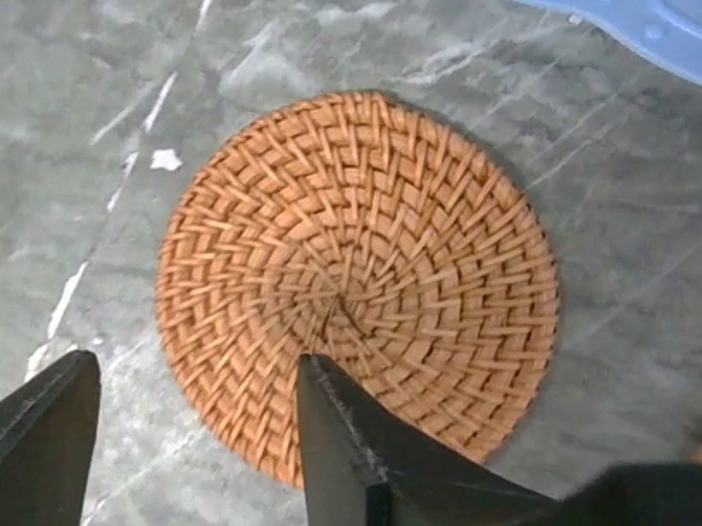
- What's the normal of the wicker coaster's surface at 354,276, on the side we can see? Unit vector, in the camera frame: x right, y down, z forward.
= [-0.16, 0.05, -0.99]
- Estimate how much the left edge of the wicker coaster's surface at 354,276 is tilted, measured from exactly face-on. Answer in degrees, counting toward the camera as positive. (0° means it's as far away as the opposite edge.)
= -9
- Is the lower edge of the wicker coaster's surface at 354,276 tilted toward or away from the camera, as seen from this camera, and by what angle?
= 4 deg away
